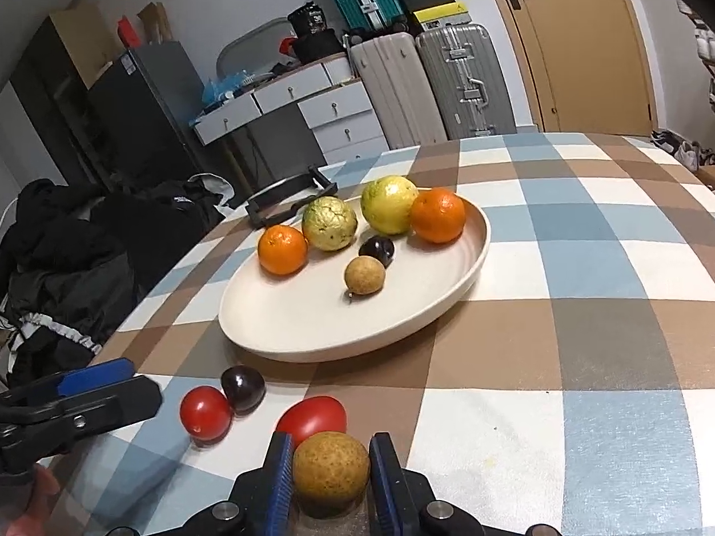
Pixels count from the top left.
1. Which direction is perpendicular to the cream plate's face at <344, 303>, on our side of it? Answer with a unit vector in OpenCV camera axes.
[-0.33, -0.81, -0.49]
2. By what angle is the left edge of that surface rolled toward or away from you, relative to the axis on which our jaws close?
away from me by 22°
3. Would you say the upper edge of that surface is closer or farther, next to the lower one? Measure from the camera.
farther
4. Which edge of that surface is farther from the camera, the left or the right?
the left edge
